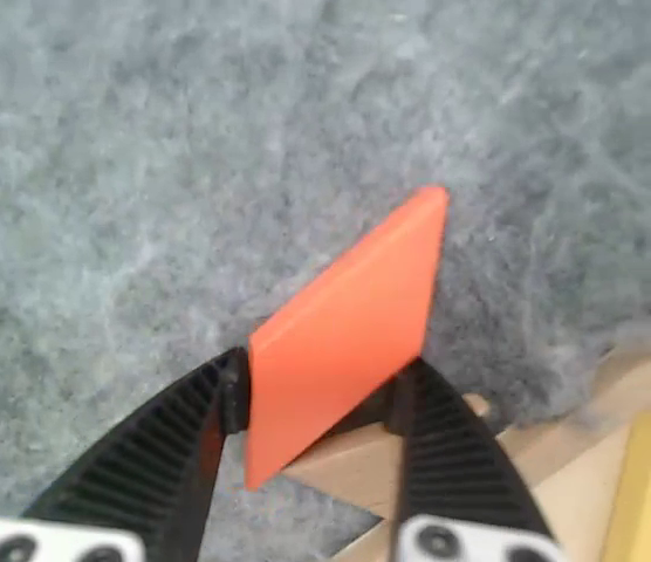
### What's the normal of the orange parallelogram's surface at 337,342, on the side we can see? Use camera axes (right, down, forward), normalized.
x=0.17, y=0.35, z=-0.92

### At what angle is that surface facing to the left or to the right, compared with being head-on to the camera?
to the right by 12 degrees

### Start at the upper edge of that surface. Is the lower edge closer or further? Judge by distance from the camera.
further

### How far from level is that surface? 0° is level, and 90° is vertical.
5 degrees

